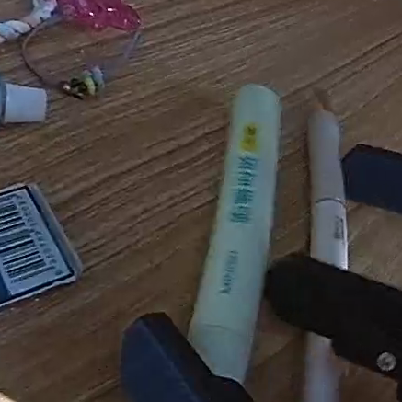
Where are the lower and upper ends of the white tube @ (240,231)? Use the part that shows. (211,376) and (255,85)
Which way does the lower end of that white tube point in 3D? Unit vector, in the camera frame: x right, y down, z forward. (-0.15, 0.76, -0.63)
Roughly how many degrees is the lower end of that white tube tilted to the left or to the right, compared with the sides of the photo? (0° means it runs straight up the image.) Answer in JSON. {"direction": "left", "degrees": 9}
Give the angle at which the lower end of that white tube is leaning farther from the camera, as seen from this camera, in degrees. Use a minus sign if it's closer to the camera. -40
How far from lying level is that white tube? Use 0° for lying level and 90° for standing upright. 0°
